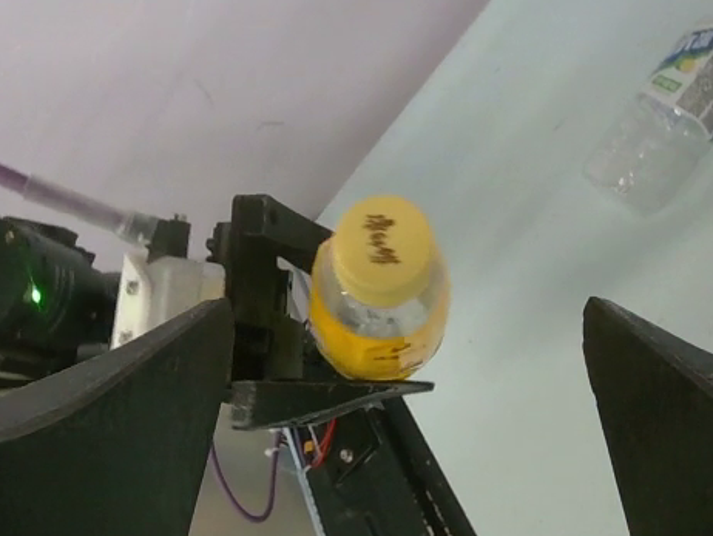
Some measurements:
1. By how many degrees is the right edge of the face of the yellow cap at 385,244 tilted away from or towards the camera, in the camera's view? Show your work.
Normal (right, down, forward): x=-0.14, y=-0.25, z=-0.96
Result: towards by 6°
